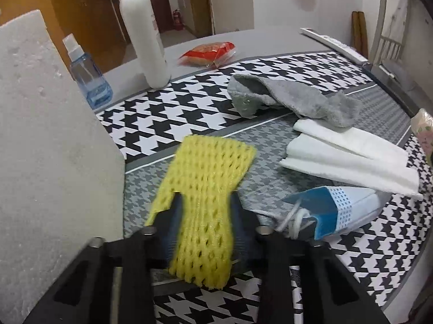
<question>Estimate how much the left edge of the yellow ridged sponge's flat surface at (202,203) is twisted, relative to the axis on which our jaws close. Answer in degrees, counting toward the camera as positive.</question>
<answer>-10</answer>
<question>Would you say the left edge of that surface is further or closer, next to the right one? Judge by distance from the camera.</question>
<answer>further</answer>
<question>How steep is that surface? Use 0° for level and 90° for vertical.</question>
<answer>2 degrees</answer>
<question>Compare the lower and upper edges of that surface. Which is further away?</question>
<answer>upper</answer>
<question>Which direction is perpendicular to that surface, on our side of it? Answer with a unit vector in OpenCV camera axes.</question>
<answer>x=-0.11, y=-0.49, z=-0.87</answer>
